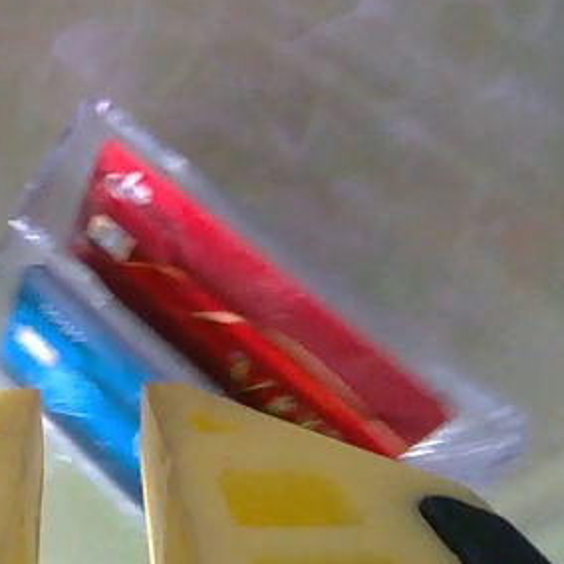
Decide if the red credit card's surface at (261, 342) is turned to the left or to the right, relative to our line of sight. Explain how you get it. Normal (right, down, forward): [-0.42, 0.53, -0.74]
Result: left
